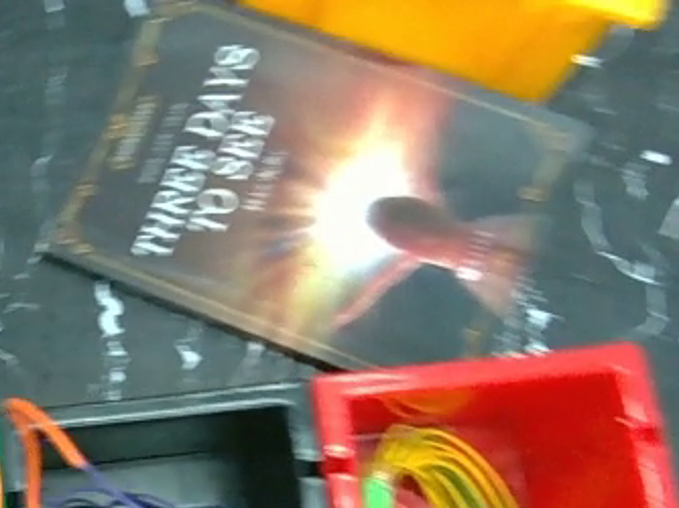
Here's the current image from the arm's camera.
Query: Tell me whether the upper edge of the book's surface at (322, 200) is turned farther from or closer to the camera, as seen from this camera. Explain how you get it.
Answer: Normal (right, down, forward): x=0.26, y=-0.33, z=-0.91
Result: farther from the camera
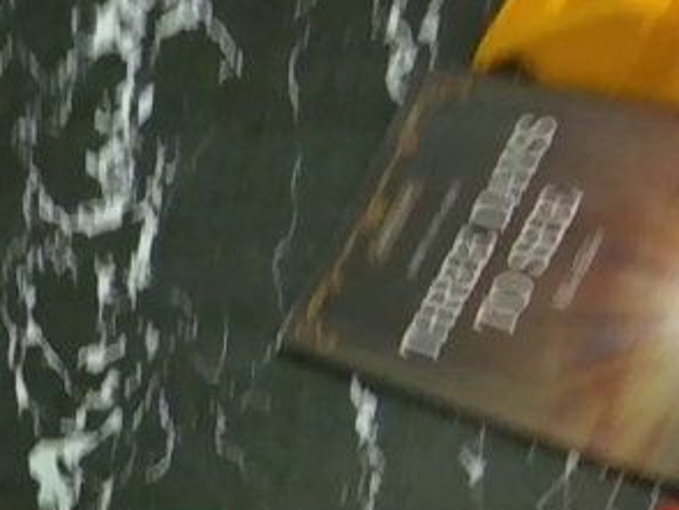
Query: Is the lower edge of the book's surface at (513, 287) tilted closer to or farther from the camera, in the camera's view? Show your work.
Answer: Normal (right, down, forward): x=0.02, y=-0.38, z=-0.92
Result: closer to the camera
